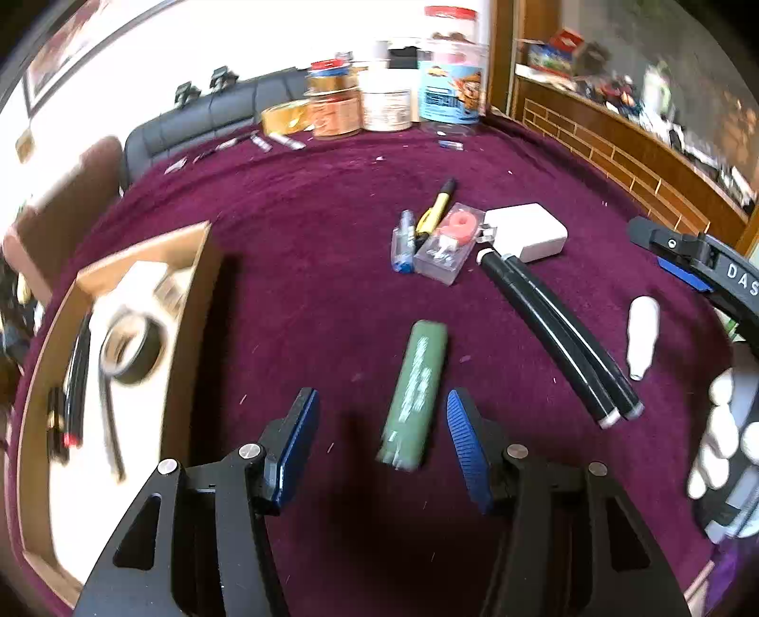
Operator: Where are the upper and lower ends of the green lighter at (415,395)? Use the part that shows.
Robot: (431,321) and (396,469)
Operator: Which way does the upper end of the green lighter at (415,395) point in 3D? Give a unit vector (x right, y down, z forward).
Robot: (0.26, -0.79, 0.55)
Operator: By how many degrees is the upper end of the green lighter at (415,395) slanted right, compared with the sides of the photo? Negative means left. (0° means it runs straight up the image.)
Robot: 13
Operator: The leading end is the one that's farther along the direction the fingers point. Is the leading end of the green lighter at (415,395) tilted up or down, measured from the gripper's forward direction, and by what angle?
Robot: Up by 42 degrees
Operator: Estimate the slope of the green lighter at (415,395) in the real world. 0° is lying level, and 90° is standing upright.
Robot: 2 degrees
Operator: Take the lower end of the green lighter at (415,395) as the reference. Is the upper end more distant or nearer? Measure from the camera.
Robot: More distant
